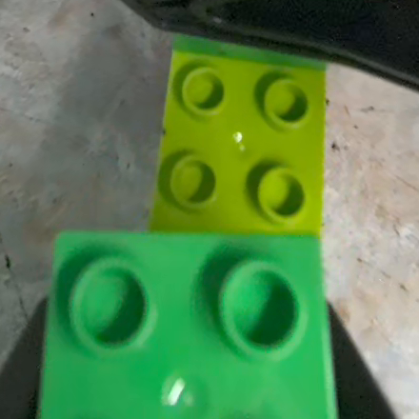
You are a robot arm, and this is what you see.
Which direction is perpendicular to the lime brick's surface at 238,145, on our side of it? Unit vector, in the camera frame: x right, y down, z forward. (-0.05, -0.09, -0.99)
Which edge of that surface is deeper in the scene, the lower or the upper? Upper
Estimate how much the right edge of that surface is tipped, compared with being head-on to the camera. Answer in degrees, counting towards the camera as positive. 0
